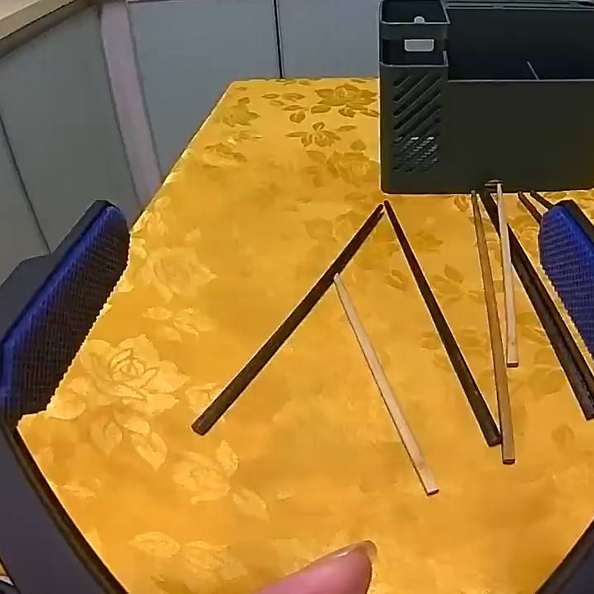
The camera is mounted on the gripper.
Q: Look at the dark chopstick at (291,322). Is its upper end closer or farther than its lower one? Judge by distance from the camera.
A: Farther.
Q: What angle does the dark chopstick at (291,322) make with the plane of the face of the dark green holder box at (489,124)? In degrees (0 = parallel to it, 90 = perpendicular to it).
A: 69°.
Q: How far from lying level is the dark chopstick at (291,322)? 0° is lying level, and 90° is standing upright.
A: 0°.
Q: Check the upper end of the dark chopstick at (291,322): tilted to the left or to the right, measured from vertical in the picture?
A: To the right.
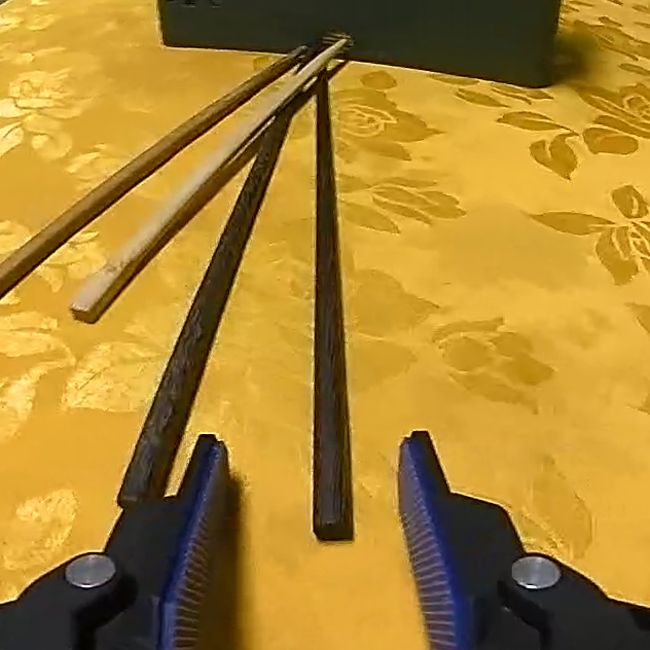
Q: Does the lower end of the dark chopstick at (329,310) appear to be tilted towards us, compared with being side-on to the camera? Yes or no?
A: Yes.
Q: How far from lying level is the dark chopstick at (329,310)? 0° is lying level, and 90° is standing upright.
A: 1°.
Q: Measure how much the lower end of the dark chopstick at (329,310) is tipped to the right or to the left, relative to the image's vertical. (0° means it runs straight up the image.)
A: To the right by 2°.
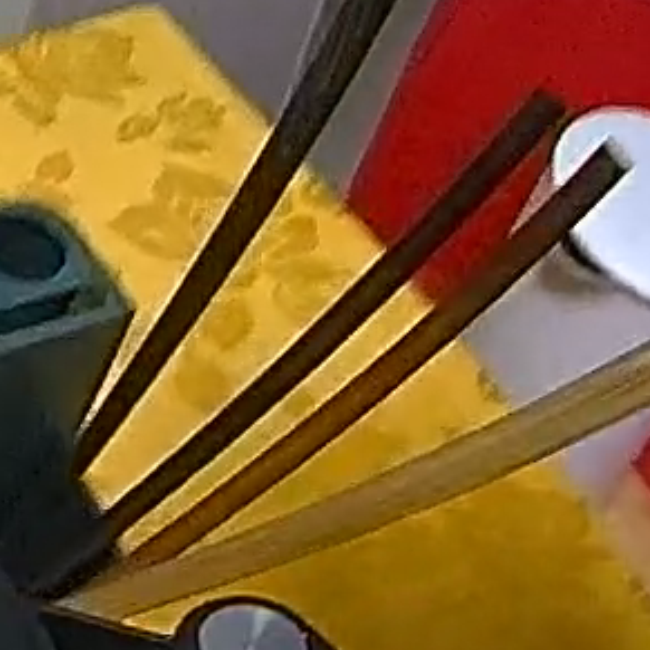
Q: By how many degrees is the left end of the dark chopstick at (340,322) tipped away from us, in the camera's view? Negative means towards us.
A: 12
